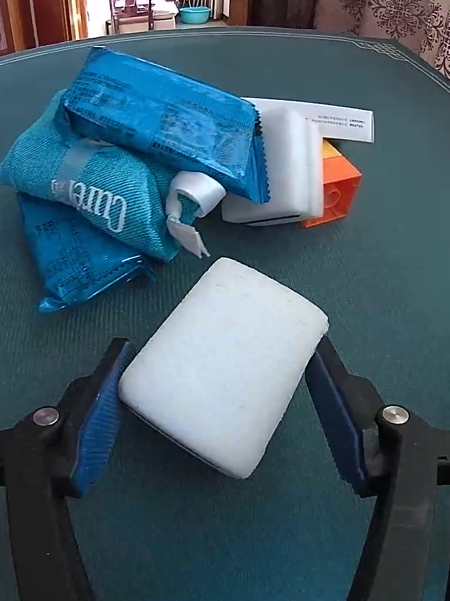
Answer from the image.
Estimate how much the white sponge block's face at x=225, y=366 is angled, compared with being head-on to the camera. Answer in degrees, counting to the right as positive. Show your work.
Normal (right, down, forward): [0.10, -0.49, -0.87]
Result: 6
